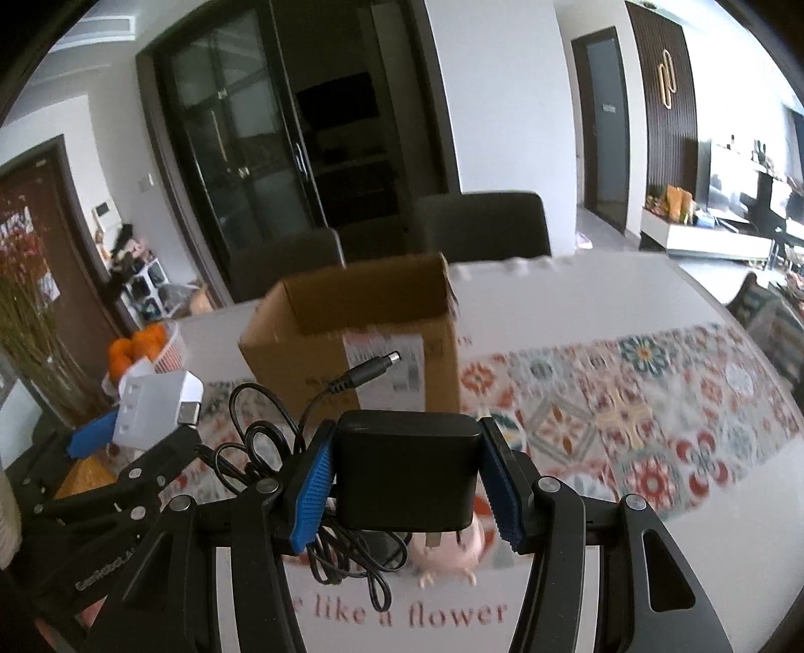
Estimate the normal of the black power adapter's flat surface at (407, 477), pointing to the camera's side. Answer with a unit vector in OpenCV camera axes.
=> [-0.02, -0.12, -0.99]
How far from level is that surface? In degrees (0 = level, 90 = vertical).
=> 47 degrees
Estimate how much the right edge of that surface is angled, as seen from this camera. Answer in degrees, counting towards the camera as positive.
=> 0
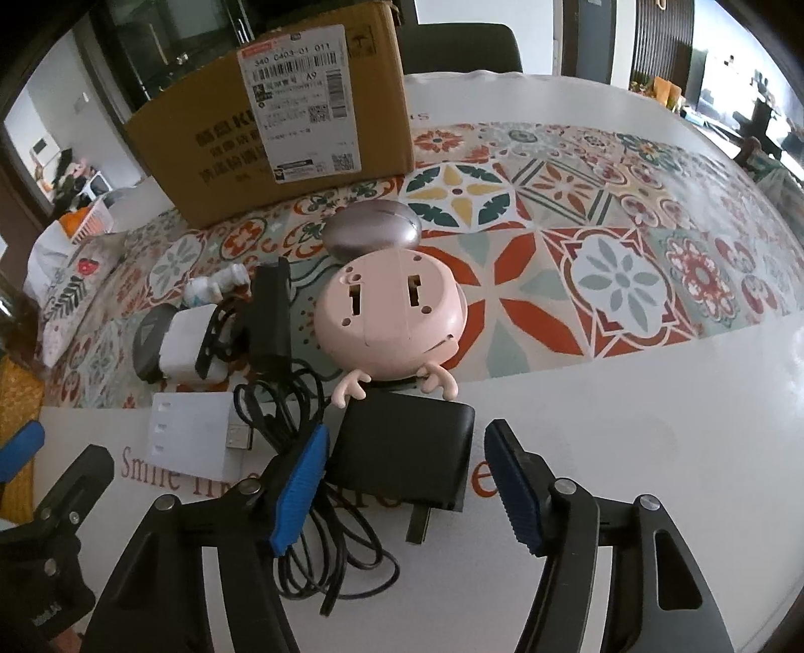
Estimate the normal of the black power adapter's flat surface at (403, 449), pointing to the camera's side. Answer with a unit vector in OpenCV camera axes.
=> [-0.10, -0.57, -0.82]
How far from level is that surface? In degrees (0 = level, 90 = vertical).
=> 5 degrees
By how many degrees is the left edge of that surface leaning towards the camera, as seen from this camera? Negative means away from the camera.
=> -6
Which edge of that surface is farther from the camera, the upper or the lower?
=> upper
